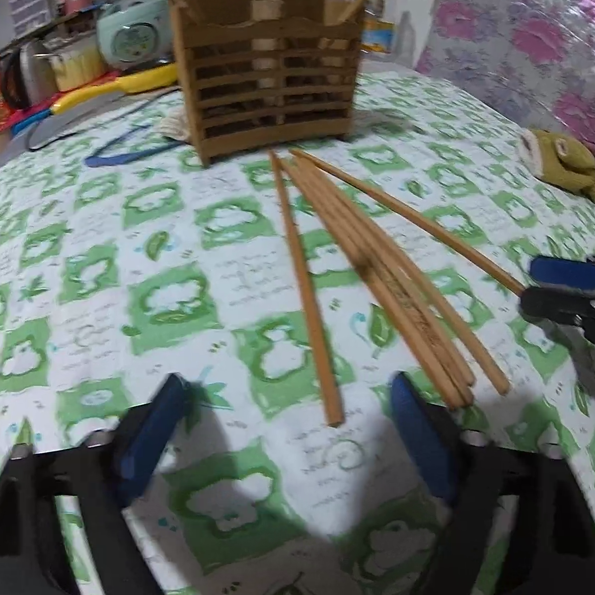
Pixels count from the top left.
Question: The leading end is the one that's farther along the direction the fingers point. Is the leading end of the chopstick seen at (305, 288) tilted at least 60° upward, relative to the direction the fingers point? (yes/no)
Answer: No.

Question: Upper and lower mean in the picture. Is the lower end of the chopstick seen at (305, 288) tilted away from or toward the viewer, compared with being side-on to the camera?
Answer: Toward.

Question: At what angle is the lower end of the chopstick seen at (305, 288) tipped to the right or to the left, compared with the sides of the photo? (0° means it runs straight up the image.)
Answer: 13° right.

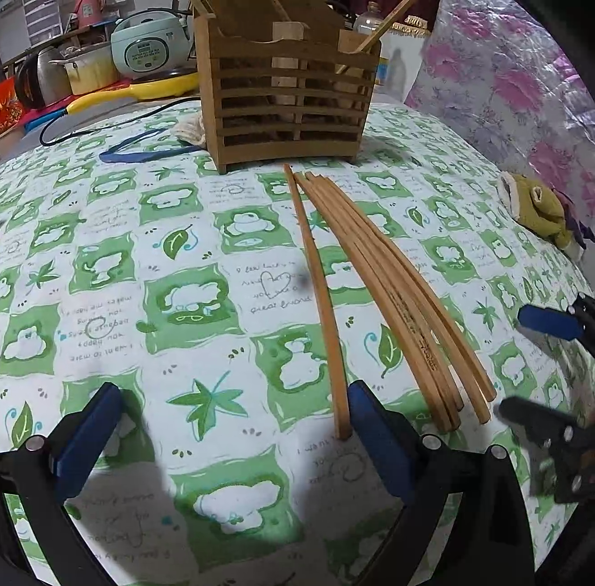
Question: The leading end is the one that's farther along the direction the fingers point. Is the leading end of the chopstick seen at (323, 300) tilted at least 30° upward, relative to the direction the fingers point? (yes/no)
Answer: Yes.

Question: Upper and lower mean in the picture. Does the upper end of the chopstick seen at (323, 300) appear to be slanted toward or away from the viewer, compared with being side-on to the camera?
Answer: Away.

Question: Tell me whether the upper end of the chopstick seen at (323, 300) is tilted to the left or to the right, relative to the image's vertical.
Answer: Left.

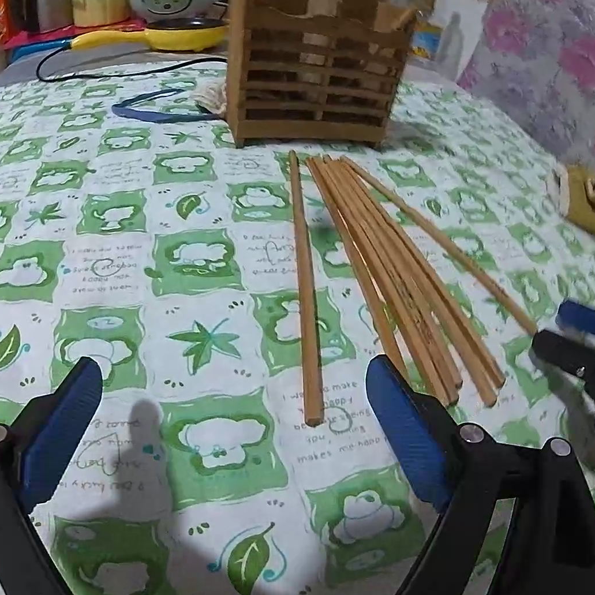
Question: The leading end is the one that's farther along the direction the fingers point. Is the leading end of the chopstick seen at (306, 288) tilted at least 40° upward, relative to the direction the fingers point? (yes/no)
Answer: No.

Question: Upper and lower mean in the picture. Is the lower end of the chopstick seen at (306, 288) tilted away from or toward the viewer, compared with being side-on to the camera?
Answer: Toward.

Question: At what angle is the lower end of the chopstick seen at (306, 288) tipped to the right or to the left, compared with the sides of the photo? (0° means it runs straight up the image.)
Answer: 5° right.

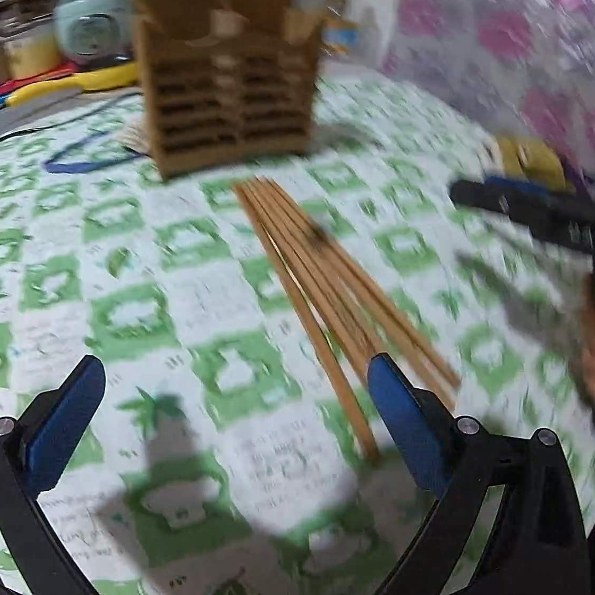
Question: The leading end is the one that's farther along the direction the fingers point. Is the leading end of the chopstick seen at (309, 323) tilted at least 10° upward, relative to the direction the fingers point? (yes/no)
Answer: Yes.

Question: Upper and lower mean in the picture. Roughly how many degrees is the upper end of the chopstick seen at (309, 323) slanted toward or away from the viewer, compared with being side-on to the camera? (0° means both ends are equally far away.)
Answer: 33° away.

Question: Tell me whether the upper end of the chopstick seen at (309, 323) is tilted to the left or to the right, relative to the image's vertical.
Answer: Left.

